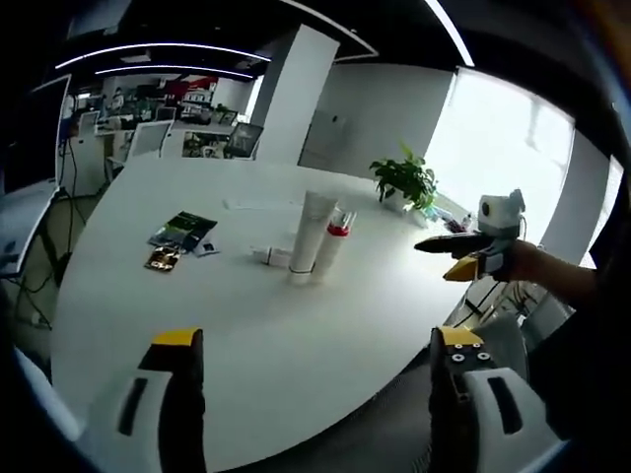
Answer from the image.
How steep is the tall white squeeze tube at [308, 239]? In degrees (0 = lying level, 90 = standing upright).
88 degrees
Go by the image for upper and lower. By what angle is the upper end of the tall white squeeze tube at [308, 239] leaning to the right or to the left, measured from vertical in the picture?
right by 17 degrees
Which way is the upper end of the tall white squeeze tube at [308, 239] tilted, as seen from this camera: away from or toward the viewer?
toward
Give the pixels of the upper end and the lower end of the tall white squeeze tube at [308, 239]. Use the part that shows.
[322, 194] and [295, 283]
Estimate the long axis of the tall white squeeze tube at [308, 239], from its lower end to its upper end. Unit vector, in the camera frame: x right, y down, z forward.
(0.27, -0.84, -0.46)
